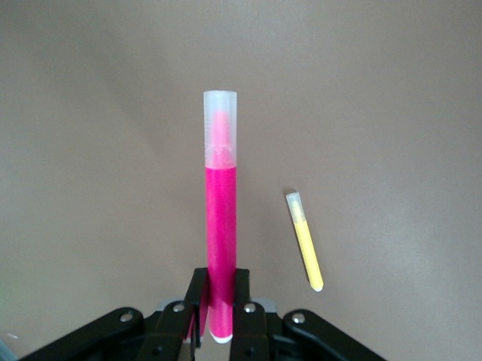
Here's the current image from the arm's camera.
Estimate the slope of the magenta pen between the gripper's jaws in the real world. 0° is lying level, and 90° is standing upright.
2°
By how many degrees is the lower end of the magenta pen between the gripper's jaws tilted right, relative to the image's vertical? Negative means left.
1
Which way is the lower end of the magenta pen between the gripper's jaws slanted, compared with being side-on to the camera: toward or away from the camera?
Away
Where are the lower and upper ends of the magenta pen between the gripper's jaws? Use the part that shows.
x=222, y=342 and x=219, y=90
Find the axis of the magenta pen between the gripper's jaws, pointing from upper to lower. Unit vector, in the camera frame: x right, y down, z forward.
[-0.01, 0.98, 0.22]
